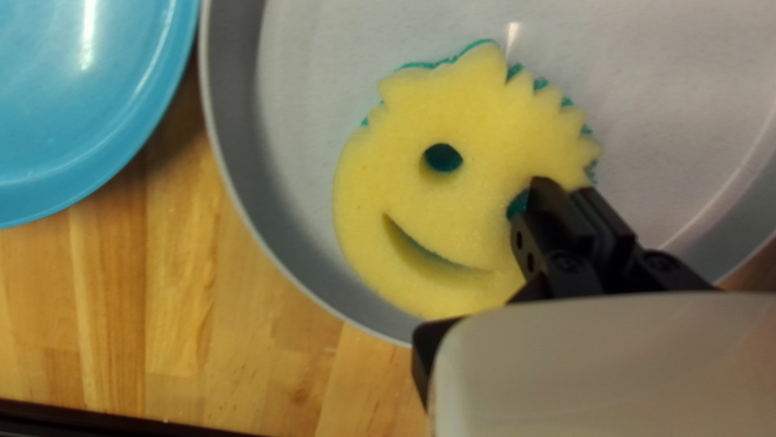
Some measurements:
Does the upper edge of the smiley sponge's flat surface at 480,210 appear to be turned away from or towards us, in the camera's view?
towards
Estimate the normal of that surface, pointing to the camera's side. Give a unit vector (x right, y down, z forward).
x=-0.09, y=0.35, z=-0.93
